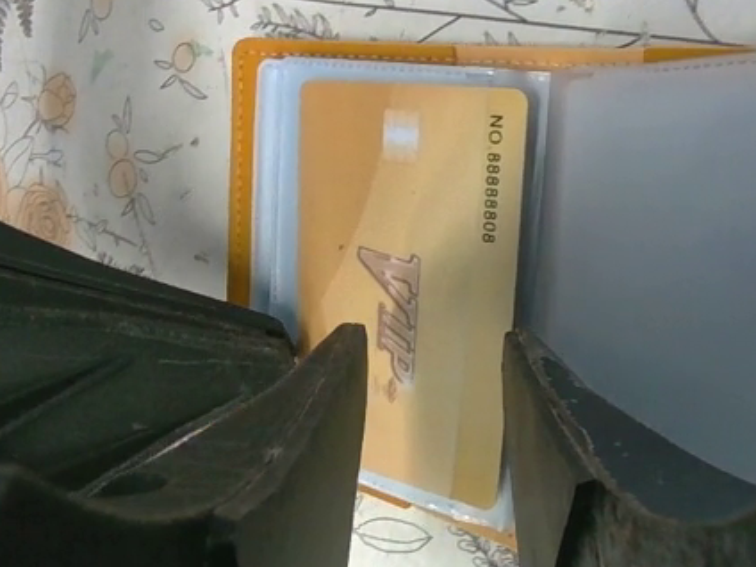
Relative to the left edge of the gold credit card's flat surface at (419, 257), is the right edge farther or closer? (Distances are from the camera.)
Closer
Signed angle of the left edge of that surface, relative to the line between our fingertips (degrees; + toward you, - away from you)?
-31
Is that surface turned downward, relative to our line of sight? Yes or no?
Yes
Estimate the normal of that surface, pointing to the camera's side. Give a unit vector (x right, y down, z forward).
[-0.58, 0.20, -0.79]
